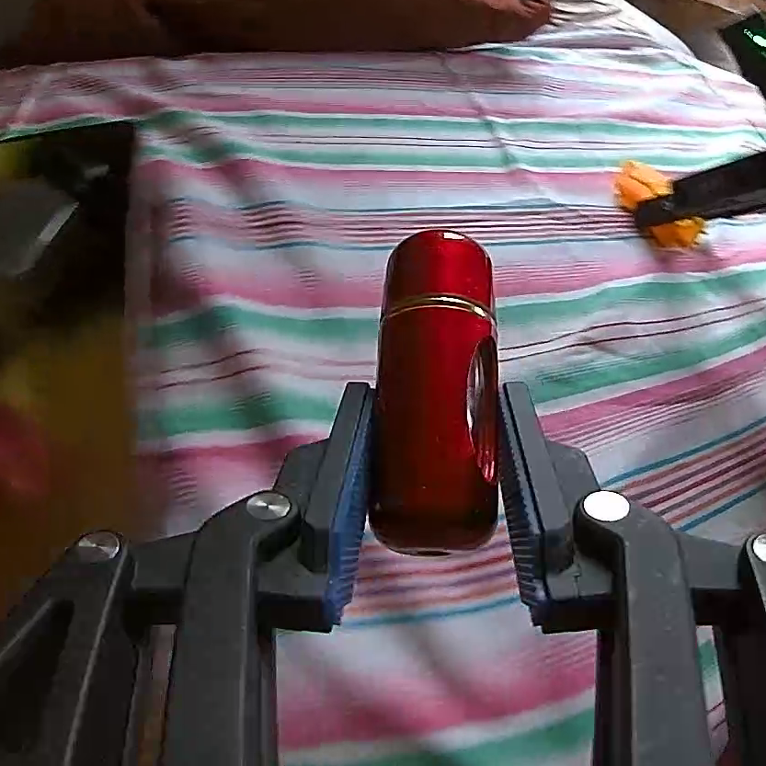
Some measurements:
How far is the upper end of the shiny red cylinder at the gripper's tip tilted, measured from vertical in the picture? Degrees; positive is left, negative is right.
0
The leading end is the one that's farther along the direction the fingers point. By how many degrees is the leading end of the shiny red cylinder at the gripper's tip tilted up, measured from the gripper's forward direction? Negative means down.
38
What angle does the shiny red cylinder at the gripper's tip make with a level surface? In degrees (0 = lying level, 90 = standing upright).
13 deg
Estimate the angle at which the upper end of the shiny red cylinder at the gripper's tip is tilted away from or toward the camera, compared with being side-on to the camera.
away from the camera by 24 deg
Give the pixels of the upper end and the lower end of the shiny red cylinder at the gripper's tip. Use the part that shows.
<436, 229> and <436, 554>
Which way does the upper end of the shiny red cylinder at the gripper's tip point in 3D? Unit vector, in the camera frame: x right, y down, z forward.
(0.05, -0.92, 0.39)
